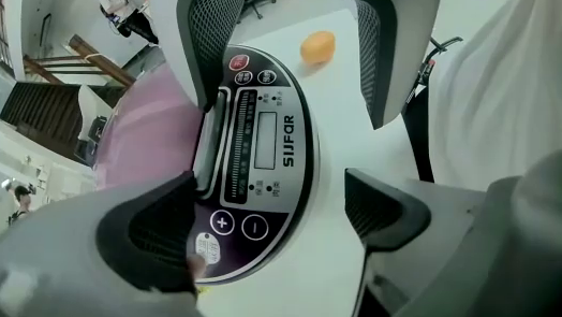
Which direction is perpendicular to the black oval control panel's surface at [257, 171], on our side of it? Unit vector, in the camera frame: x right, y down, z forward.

[-0.03, -0.14, -0.99]

